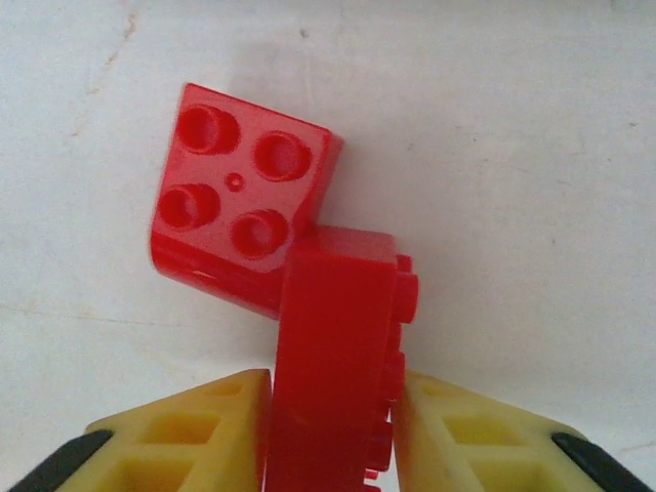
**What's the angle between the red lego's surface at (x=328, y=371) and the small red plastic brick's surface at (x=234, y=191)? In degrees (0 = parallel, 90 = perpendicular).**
6 degrees

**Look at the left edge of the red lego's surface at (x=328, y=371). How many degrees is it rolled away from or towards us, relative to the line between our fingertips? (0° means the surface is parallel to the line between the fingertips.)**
3 degrees away from us

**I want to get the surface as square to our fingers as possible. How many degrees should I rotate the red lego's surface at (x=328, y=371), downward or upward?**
Turn it 17 degrees downward

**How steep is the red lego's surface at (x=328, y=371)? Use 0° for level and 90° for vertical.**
6 degrees

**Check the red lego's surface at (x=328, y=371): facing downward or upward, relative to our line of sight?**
Downward

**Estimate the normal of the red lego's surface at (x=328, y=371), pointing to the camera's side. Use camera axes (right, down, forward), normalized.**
x=-0.06, y=0.17, z=-0.98

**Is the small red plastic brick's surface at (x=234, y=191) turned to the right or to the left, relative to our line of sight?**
To the left

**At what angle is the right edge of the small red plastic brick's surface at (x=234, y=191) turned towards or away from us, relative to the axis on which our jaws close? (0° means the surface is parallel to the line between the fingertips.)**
9 degrees towards us

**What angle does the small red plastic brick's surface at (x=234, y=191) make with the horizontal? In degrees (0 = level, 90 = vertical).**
2 degrees

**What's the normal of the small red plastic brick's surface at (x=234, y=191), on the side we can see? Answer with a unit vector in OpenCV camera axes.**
x=-0.17, y=0.16, z=-0.97

